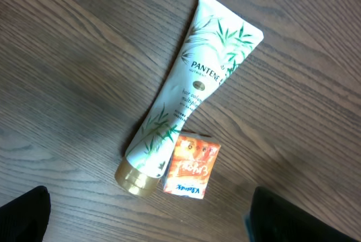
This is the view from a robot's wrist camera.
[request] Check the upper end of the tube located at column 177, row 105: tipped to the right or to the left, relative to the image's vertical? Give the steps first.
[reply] Ends: upper column 234, row 10; lower column 126, row 190
Result: right
